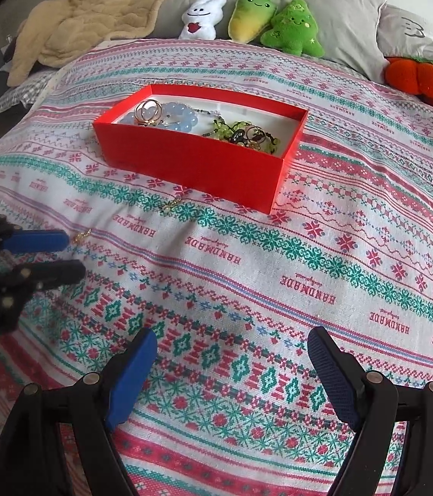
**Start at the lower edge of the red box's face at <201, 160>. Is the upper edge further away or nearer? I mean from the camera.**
nearer

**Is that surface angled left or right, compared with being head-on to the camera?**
left

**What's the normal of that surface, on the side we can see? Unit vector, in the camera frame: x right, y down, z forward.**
[-0.43, 0.78, -0.45]

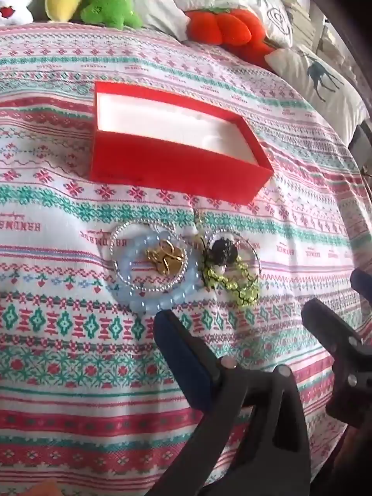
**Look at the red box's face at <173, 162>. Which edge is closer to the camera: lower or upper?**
the upper edge

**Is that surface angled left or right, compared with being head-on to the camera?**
right

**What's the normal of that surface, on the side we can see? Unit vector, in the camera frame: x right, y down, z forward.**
[0.11, 0.90, -0.41]

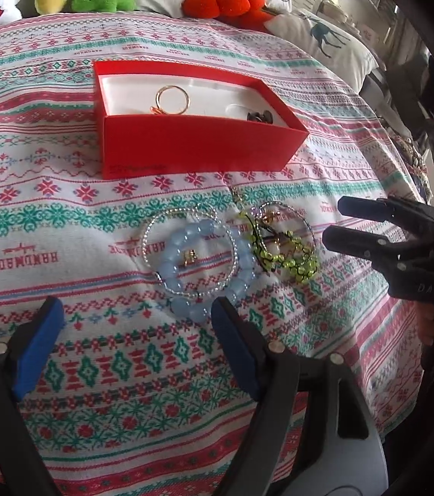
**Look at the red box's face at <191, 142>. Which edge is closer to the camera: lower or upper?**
the upper edge

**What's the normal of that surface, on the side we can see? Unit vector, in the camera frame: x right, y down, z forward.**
[0.32, 0.91, -0.28]

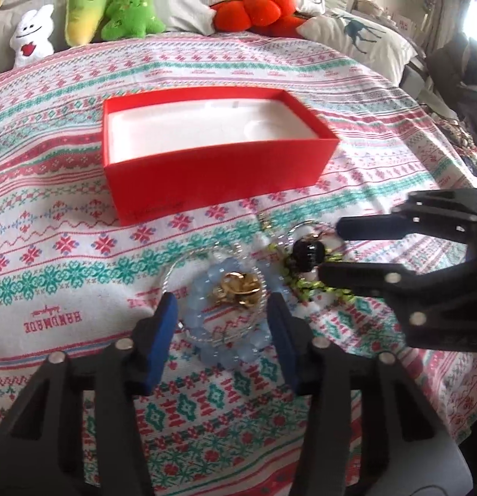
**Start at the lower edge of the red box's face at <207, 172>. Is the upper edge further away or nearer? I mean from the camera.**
nearer

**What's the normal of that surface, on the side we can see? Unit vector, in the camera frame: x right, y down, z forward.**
[0.39, 0.84, -0.38]

